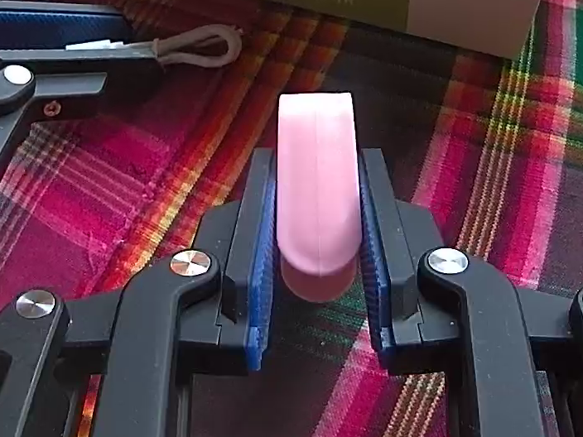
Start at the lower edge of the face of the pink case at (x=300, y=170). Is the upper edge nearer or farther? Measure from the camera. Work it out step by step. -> Normal (right, down, forward): (-0.10, -0.38, -0.92)
Result: farther
